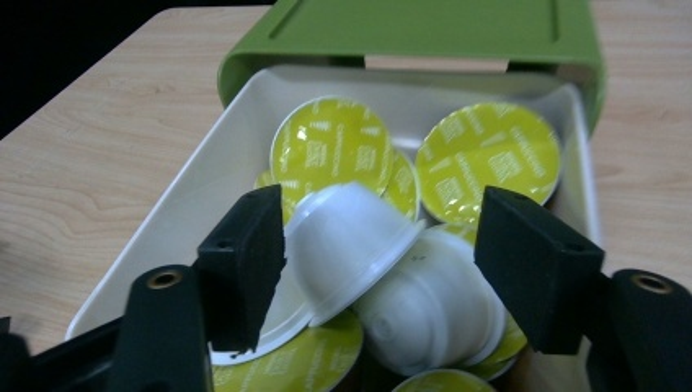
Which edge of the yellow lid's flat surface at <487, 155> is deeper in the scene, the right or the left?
Left
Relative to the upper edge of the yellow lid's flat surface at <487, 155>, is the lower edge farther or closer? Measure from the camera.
Closer
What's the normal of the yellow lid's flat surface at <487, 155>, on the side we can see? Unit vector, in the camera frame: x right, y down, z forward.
[-0.50, -0.34, -0.80]
